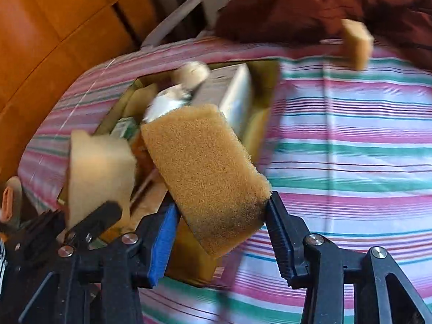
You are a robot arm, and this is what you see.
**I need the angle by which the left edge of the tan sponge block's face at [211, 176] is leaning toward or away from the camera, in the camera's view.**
Away from the camera by 1 deg

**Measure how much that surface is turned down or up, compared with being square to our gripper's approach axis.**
Up by 16 deg

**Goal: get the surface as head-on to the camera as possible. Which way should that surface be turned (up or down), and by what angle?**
Turn it up by 9 deg

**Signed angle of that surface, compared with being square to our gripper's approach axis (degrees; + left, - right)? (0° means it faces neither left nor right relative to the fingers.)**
-2

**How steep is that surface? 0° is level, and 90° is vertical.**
44 deg

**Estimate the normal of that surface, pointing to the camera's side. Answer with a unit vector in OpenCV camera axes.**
x=0.01, y=0.09, z=-1.00

